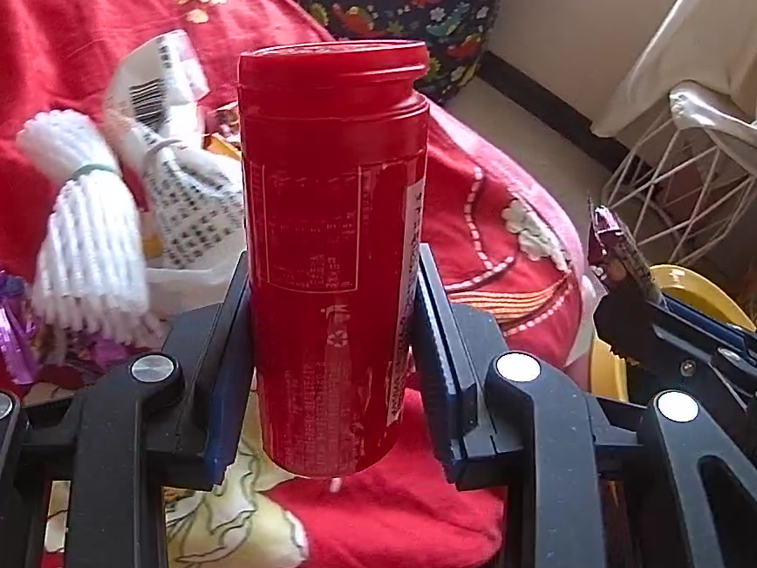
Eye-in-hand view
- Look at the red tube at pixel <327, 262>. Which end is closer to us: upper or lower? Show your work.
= Ends: lower <329, 480>; upper <325, 41>
Axis, upper to lower (right, down, forward): (-0.03, 0.86, 0.51)
Result: Upper.
